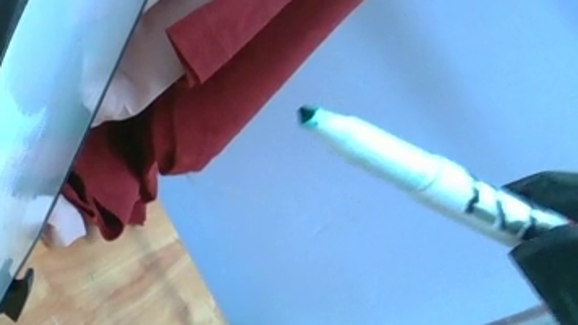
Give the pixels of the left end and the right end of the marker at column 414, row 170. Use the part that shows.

column 298, row 111 and column 551, row 240

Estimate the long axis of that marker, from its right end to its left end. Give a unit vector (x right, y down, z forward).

x=-0.74, y=-0.43, z=-0.51

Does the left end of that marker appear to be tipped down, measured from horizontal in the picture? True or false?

False

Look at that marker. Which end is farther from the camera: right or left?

Right

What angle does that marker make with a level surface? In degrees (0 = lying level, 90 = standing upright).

24°

